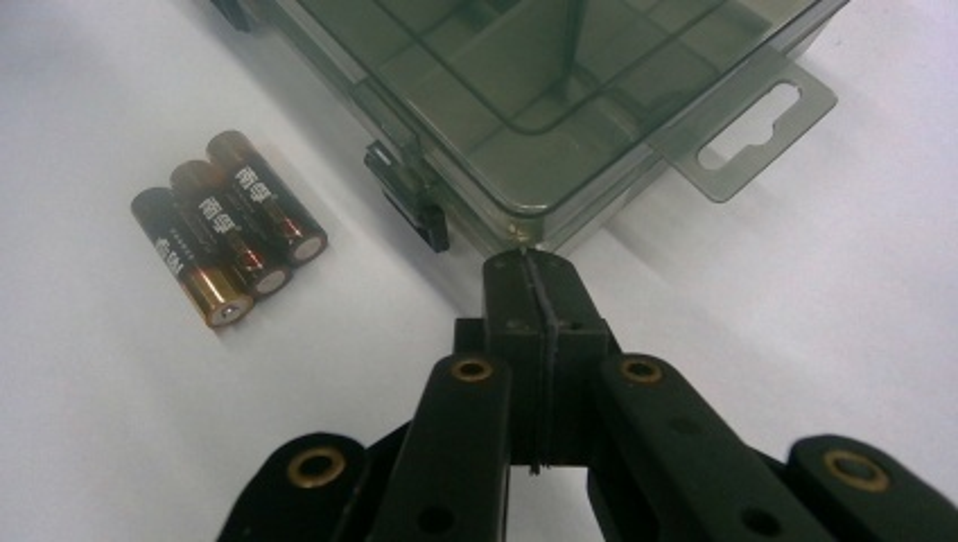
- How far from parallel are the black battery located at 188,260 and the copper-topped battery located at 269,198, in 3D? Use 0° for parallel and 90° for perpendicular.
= 2 degrees.
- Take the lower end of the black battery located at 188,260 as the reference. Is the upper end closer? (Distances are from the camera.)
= No.
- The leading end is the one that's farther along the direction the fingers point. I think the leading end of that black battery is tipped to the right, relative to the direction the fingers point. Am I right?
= No.
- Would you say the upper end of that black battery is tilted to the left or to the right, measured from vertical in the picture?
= To the left.
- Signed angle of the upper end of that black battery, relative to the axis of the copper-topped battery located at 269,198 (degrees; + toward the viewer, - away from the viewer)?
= 0
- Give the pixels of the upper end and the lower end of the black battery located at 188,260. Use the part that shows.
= 138,194 and 235,320
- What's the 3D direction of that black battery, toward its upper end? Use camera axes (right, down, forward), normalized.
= x=-0.68, y=-0.68, z=0.26
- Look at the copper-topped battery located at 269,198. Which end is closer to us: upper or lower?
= The lower end.
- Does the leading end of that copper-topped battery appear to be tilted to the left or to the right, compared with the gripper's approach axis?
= To the left.
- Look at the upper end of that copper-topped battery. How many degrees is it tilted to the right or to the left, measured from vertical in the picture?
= 39 degrees to the left.
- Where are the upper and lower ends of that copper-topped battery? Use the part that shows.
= 217,135 and 316,255
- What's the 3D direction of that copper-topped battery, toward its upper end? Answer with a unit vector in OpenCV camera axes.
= x=-0.66, y=-0.70, z=0.26
